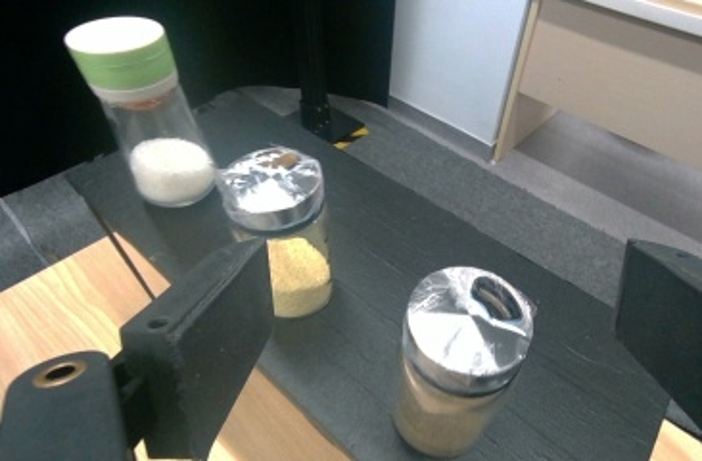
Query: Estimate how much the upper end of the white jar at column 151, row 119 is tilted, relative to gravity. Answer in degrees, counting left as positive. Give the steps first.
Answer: Ends: upper column 109, row 17; lower column 186, row 205
Axis, lower to upper (right, down, forward): x=-0.06, y=-0.75, z=-0.66
Up: x=-0.03, y=-0.69, z=-0.72
Result: -1
